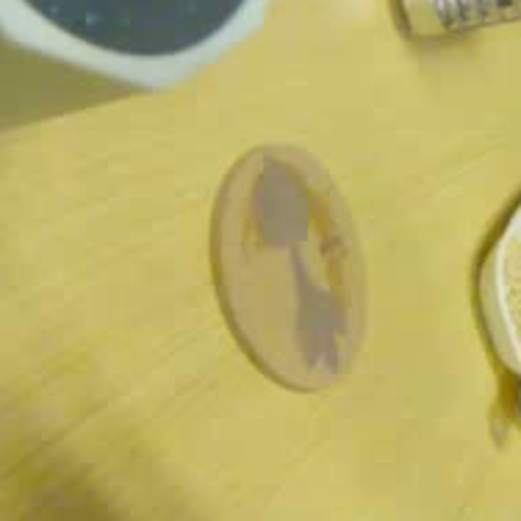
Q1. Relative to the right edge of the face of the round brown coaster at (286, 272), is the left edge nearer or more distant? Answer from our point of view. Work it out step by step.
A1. Normal (right, down, forward): [0.76, -0.17, -0.63]
Result: nearer

